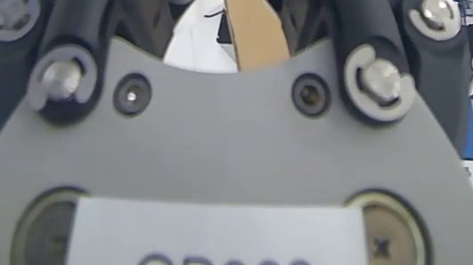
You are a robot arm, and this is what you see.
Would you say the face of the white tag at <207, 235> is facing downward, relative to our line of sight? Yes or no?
No.
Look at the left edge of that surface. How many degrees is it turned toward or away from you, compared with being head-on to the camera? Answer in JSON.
{"direction": "none", "degrees": 0}
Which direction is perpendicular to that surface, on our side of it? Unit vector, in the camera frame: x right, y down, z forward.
(0.05, -0.42, -0.91)
